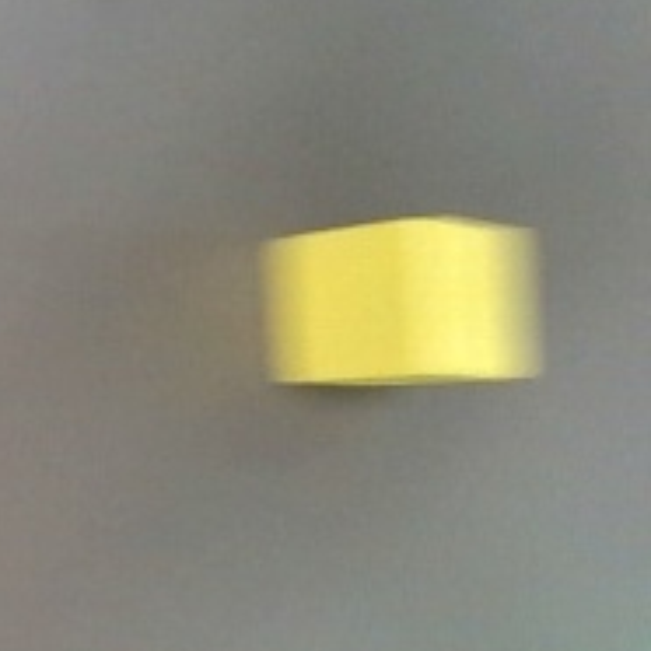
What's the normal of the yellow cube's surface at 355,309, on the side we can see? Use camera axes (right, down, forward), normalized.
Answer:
(-0.52, -0.07, -0.85)
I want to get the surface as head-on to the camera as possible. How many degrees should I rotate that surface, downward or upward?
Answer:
turn it 5° down
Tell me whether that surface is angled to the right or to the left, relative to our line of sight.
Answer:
left
